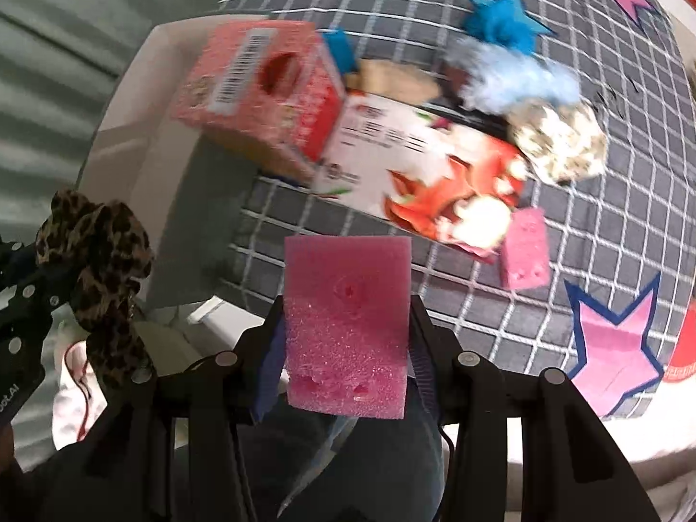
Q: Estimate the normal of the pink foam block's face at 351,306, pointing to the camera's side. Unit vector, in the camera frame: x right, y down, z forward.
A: x=-0.18, y=-0.04, z=-0.98
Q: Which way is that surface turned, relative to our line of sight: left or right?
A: Left
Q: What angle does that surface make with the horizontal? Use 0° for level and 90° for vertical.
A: 4 degrees
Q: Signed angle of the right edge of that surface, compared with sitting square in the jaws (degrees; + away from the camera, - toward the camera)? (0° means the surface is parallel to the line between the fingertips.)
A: -10
